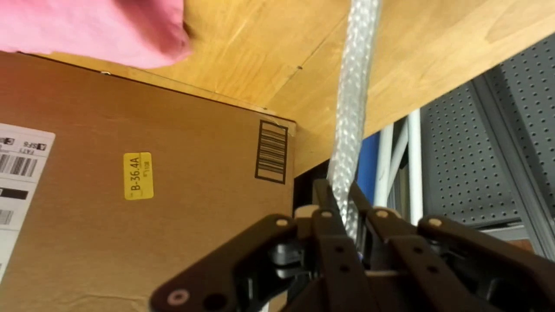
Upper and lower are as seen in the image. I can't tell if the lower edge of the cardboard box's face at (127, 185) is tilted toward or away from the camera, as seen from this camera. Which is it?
Toward the camera.
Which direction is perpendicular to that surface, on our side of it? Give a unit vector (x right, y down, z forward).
[0.38, -0.36, -0.85]
